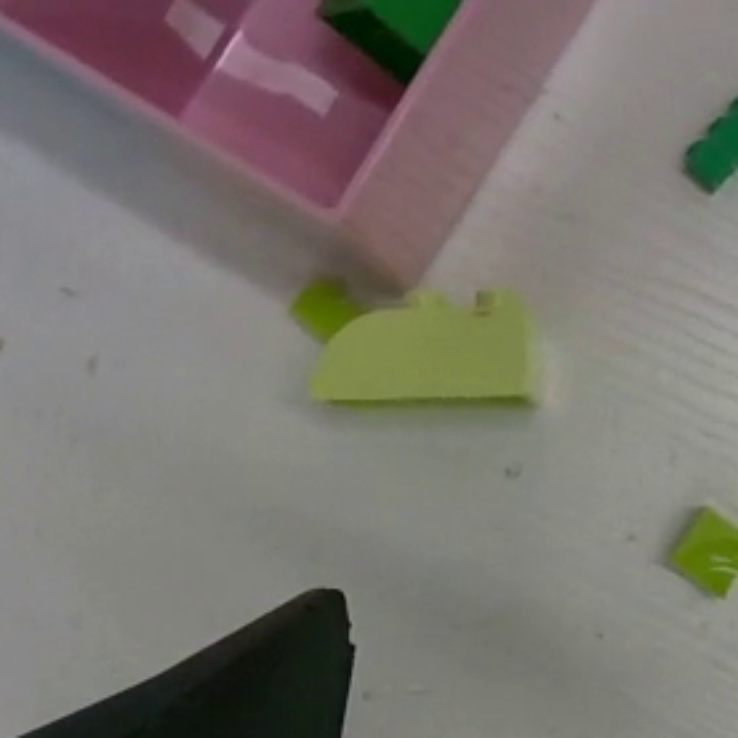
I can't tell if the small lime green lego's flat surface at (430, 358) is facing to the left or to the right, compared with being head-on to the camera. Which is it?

left

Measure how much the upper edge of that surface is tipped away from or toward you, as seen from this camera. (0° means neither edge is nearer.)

6 degrees away

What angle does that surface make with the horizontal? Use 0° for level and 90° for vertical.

2 degrees

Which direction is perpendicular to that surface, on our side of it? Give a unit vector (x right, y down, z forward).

x=-0.23, y=-0.09, z=-0.97

